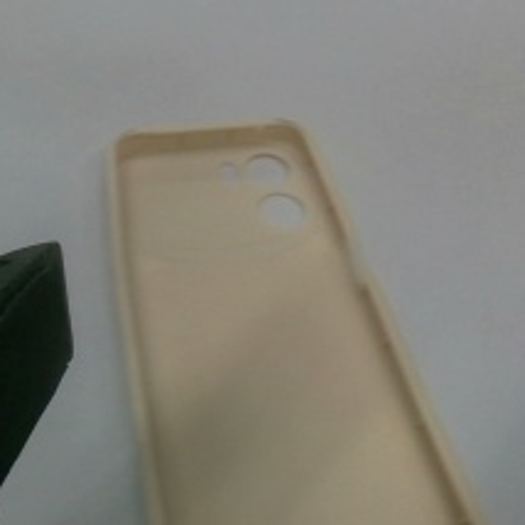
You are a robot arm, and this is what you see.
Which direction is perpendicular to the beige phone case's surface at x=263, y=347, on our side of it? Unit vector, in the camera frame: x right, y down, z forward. [0.14, -0.55, -0.82]
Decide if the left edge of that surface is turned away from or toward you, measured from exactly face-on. toward
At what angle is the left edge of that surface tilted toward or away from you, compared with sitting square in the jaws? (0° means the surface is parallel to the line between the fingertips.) 7° toward
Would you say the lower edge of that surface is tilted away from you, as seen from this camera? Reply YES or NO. NO
